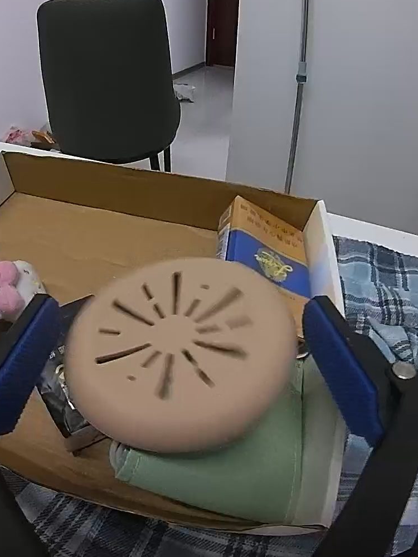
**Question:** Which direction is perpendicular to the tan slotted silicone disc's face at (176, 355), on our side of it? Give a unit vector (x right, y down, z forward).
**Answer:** (-0.02, -0.61, -0.79)

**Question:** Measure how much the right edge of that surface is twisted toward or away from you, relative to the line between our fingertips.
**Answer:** 5 degrees toward.

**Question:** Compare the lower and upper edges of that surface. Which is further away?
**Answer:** Upper.

